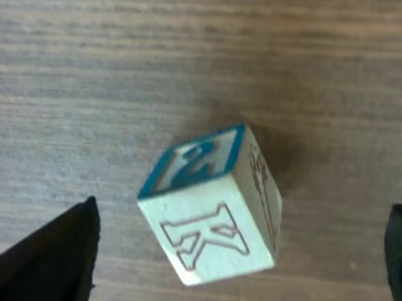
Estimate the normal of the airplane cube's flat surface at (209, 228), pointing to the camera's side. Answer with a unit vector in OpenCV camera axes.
x=-0.19, y=0.41, z=-0.89

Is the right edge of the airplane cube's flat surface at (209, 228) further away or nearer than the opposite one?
nearer

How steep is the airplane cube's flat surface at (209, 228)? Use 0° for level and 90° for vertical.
6 degrees

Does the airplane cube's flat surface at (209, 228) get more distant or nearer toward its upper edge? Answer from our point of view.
nearer

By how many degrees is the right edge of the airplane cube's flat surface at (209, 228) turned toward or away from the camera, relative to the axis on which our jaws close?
toward the camera by 5 degrees

